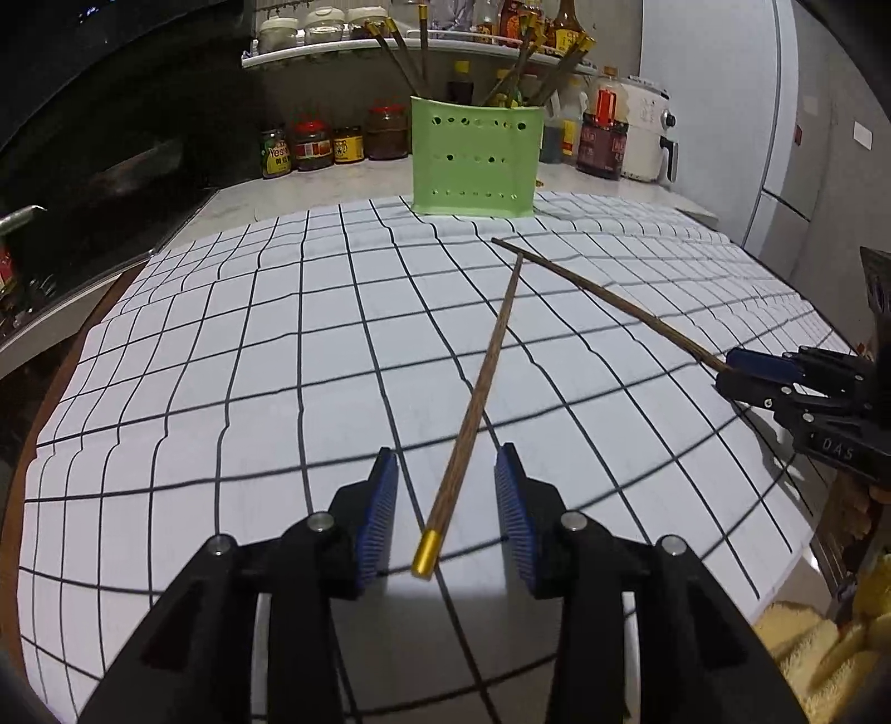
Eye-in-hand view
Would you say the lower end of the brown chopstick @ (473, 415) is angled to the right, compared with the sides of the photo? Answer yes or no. no
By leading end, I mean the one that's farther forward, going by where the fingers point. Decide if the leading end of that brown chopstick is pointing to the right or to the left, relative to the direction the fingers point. to the right
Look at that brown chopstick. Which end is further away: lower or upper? the upper end
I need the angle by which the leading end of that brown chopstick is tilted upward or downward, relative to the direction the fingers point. upward by 28°
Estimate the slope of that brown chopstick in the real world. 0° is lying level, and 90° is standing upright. 1°
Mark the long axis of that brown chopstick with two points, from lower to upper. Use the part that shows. (418, 577) and (521, 251)
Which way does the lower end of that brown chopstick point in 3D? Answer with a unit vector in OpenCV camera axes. (-0.28, 0.63, -0.72)
